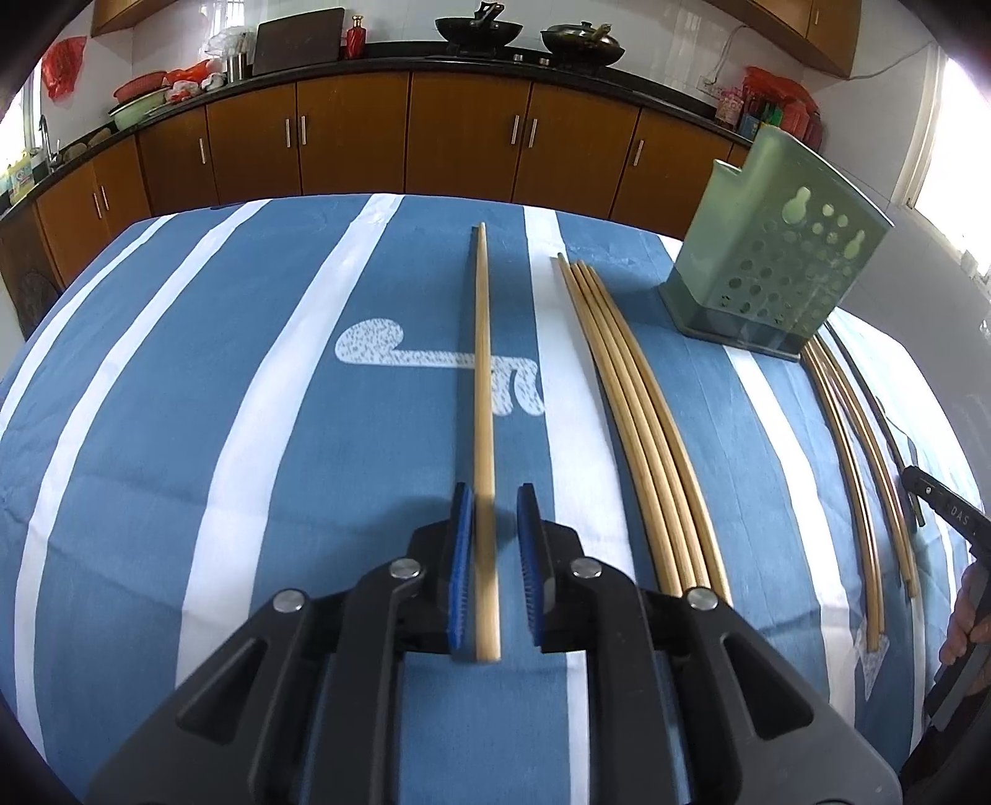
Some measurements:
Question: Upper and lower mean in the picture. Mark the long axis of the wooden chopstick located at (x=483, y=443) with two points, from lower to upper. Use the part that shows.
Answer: (x=488, y=661) and (x=481, y=223)

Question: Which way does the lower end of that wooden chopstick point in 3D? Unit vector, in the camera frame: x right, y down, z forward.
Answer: [0.03, 0.78, -0.63]

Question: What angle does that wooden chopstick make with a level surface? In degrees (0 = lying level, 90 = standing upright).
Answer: 1°

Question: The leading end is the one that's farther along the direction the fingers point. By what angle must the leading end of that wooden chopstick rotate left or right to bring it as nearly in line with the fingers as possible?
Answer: turn it 2° right

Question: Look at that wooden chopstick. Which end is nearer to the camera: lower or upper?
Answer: lower

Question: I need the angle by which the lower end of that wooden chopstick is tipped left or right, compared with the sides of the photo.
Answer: 1° right

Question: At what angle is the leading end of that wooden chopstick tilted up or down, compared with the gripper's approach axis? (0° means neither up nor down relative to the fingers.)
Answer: 36° up

